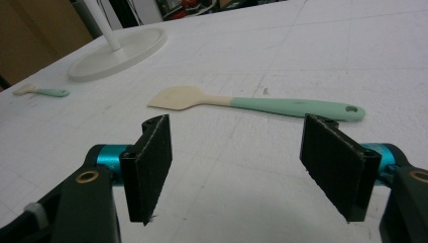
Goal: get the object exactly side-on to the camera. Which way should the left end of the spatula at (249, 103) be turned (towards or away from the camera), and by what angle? Turn it towards the camera by 33°
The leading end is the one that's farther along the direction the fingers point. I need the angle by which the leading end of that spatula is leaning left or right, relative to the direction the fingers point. Left by 54°
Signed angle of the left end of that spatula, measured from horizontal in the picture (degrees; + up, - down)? 5
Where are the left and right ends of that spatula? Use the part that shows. (149, 94) and (365, 114)
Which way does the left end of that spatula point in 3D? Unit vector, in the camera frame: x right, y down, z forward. (-0.81, -0.13, 0.57)
